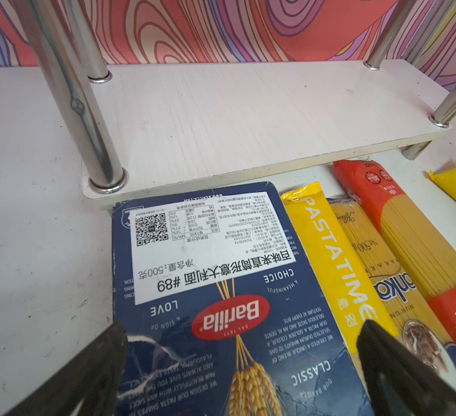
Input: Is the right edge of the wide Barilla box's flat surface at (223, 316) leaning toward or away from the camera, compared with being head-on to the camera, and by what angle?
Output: 7° away
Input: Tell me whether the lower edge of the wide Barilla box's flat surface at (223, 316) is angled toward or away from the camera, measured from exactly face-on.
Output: toward
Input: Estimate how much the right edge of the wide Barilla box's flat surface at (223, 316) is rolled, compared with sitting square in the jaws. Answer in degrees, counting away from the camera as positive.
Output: 10
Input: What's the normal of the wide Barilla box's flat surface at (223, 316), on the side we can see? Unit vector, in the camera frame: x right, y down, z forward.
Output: (0.13, -0.53, -0.84)
